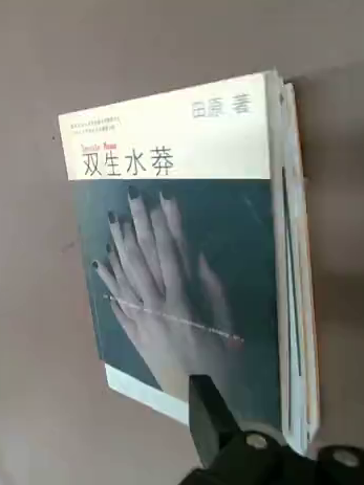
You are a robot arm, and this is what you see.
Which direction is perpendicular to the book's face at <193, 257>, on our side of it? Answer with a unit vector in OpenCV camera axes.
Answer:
(-0.61, 0.28, -0.74)
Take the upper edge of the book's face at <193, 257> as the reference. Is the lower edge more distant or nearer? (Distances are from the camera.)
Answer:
more distant
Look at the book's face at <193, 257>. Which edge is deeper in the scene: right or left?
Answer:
left
